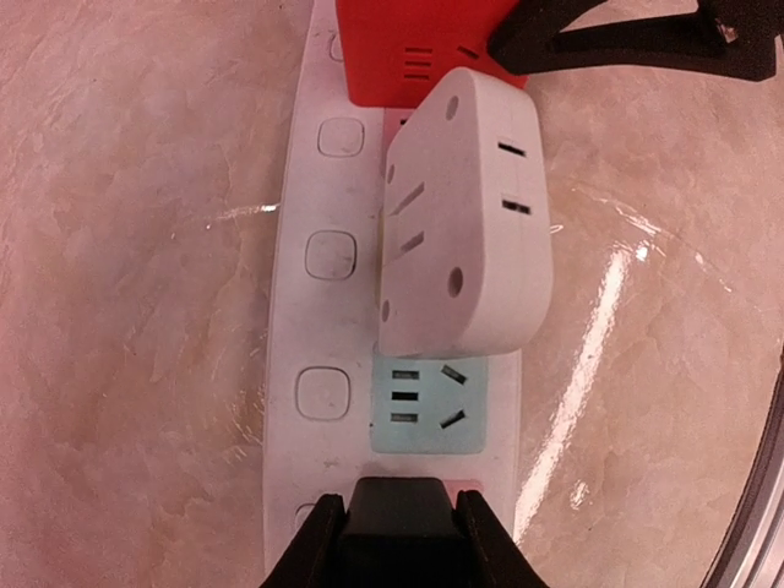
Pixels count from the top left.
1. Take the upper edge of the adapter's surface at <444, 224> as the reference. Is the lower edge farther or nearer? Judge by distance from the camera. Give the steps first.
Normal (right, down, forward): [-0.91, -0.11, -0.41]
Result: nearer
